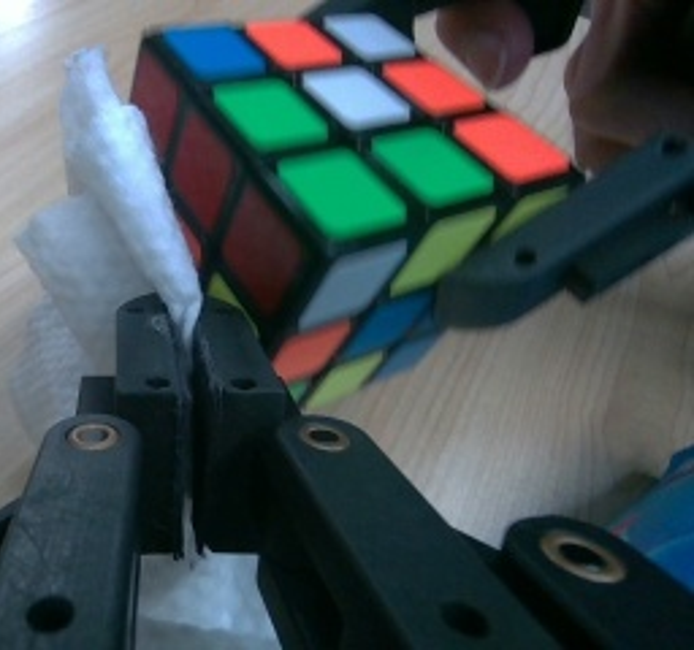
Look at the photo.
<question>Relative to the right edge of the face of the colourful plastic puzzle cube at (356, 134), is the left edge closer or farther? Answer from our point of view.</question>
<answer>closer</answer>
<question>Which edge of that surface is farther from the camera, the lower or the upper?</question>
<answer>upper</answer>
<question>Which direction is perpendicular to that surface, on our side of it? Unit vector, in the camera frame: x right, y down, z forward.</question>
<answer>[0.40, -0.58, -0.71]</answer>
